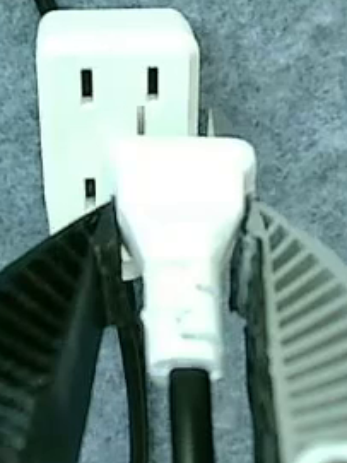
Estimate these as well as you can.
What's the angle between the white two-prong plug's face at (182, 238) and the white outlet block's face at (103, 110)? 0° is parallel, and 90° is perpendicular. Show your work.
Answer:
Normal (right, down, forward): [-0.02, -0.41, -0.91]
Other normal: [-0.02, 0.51, -0.86]
Result: 55°
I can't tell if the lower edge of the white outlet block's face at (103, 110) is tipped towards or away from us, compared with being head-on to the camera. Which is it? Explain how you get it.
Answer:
Normal (right, down, forward): [-0.02, 0.51, -0.86]
Result: away from us
